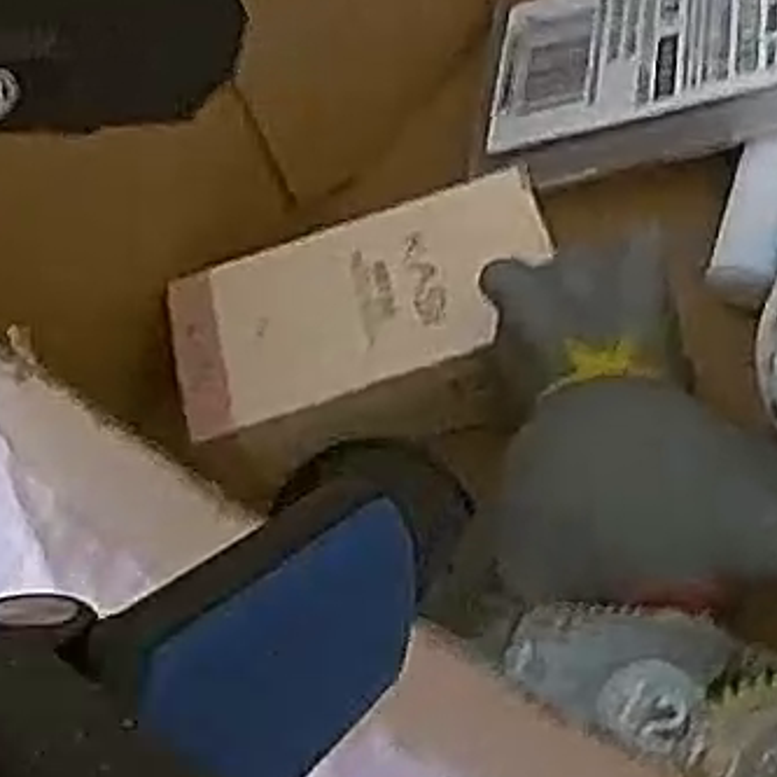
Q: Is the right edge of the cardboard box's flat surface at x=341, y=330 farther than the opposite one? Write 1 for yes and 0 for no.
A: 0
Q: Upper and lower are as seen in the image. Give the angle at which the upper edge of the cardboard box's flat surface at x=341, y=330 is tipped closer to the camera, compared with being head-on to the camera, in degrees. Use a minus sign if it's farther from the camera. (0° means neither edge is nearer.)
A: -35
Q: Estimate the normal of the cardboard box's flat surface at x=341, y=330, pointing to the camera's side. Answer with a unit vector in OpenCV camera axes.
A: (-0.26, -0.53, -0.81)
